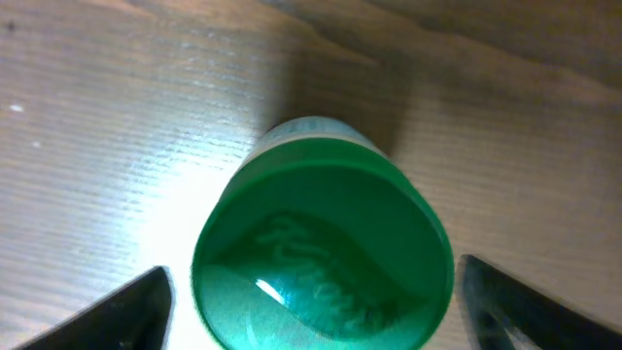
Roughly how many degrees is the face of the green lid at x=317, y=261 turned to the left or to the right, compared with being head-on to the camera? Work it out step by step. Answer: Normal (right, down, forward): [0.02, 0.20, -0.98]
Result: to the right by 2°
